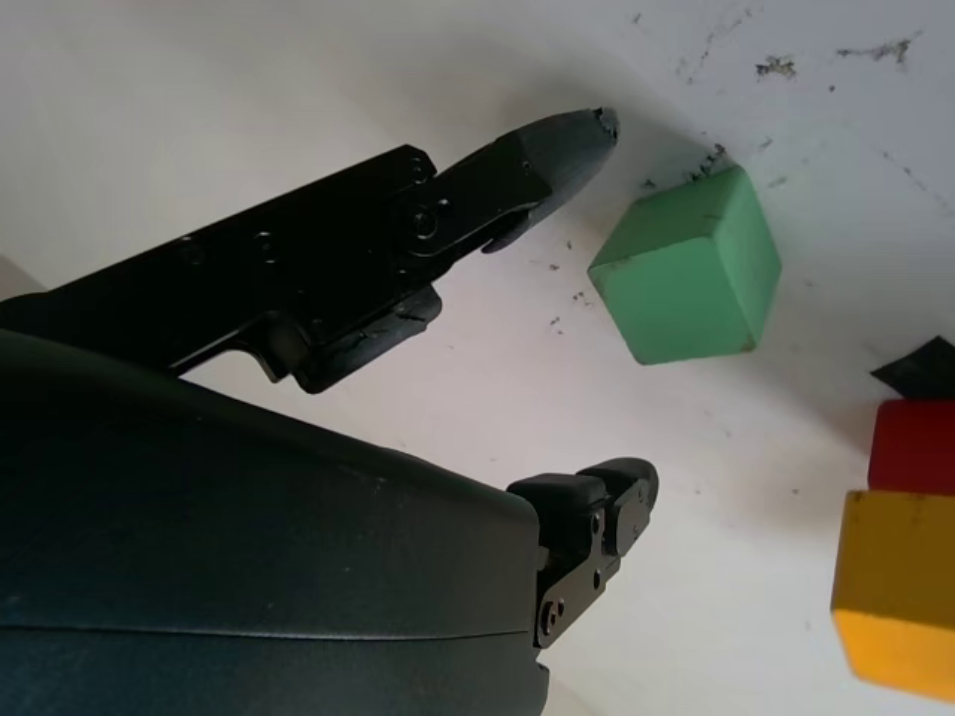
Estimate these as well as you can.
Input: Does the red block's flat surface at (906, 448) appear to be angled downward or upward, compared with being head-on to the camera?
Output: Up
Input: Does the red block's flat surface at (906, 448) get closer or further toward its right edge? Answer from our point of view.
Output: Closer
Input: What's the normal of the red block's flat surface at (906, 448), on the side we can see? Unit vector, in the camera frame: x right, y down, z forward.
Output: [-0.51, -0.75, -0.42]
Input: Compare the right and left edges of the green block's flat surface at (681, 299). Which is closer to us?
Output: Right
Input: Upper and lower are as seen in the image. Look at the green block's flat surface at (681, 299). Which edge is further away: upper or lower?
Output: Lower
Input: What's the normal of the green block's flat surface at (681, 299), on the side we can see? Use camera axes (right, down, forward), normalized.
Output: [-0.50, 0.62, -0.61]
